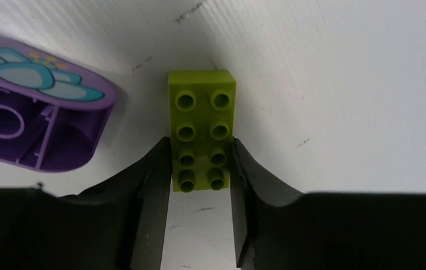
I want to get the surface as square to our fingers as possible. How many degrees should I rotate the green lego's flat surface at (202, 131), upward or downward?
Turn it 25° downward.

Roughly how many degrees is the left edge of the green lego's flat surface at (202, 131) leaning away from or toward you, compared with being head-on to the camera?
7° toward me.

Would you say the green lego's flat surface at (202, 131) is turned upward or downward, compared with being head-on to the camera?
Downward.

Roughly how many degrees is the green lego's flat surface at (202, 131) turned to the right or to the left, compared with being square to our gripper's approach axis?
9° to the right.

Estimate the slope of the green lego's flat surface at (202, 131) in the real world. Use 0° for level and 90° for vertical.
1°.

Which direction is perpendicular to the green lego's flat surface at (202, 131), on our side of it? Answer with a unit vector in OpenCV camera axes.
(0.14, 0.50, -0.86)

